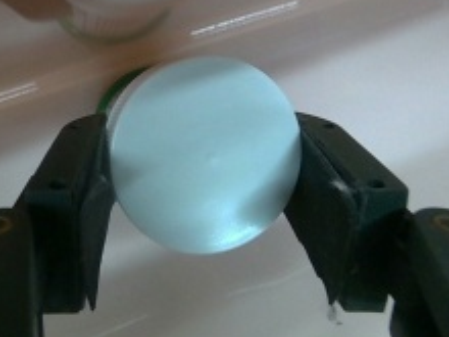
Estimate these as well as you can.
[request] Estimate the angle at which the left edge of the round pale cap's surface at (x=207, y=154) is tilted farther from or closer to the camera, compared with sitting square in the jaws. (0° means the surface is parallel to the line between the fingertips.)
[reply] Closer by 5 degrees
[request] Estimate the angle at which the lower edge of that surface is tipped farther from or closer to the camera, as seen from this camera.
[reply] Farther by 10 degrees
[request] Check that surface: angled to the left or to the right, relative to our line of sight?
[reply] Right
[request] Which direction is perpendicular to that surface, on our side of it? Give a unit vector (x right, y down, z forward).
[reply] x=0.23, y=0.19, z=-0.95
